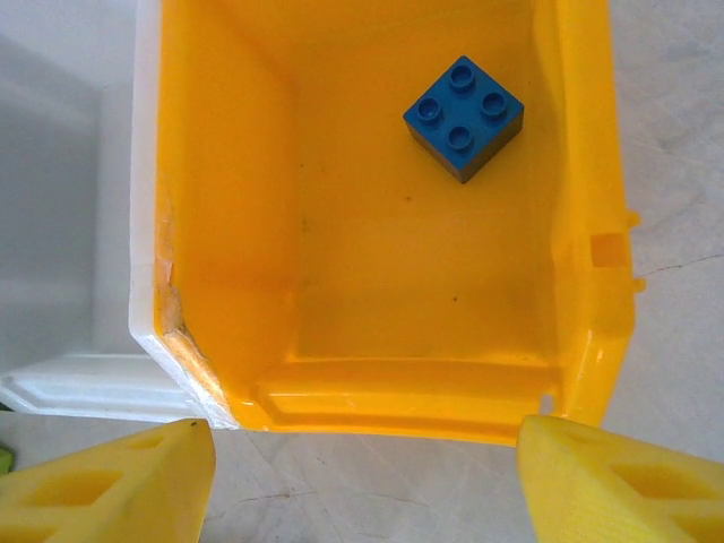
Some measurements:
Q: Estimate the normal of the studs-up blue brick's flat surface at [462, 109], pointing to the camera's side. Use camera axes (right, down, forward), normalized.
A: x=-0.26, y=-0.03, z=-0.97
